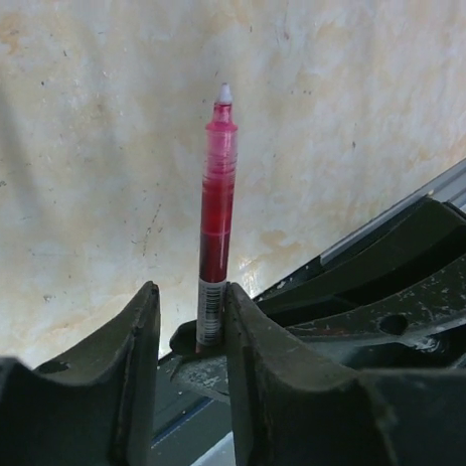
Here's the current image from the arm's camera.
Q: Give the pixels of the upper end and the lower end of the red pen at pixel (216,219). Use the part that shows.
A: (226,83) and (207,349)
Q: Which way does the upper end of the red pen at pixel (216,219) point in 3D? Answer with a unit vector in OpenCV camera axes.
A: (0.08, -0.87, -0.48)
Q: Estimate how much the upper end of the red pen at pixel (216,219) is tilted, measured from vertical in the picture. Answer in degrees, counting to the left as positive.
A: -4
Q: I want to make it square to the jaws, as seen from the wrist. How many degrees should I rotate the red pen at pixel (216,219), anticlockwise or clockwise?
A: turn it 3° anticlockwise
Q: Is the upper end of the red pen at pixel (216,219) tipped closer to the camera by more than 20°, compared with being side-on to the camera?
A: yes
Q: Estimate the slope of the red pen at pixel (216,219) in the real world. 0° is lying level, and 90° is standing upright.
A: 7°
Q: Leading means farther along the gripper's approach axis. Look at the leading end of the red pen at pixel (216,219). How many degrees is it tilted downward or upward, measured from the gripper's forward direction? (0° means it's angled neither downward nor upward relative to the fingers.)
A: 71° upward
